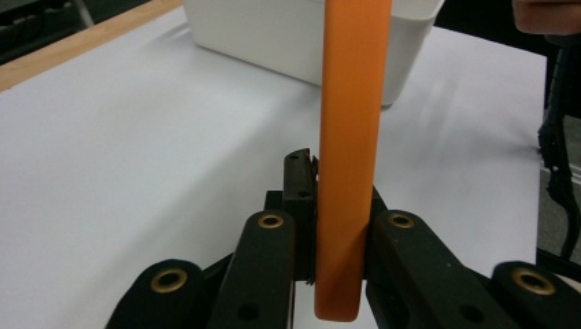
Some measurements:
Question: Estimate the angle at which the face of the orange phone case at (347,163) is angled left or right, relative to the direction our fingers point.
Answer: 3° left

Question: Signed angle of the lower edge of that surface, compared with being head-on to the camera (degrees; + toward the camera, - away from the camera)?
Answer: -17

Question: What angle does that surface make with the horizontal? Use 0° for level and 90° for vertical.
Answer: 57°

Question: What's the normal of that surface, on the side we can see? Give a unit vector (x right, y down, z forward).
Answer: x=-0.06, y=0.29, z=-0.96

